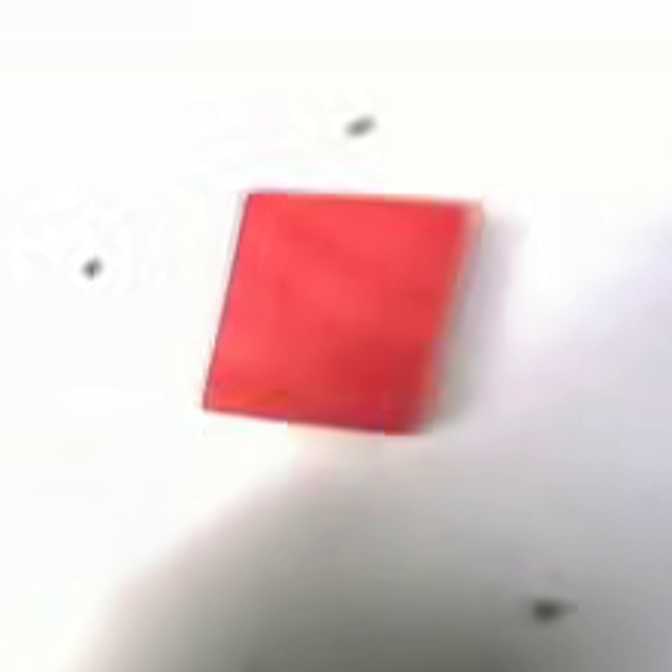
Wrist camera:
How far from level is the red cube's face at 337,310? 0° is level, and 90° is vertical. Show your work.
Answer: Normal (right, down, forward): x=0.05, y=-0.09, z=-0.99
Up: x=0.04, y=-0.08, z=-1.00
Result: 1 degree
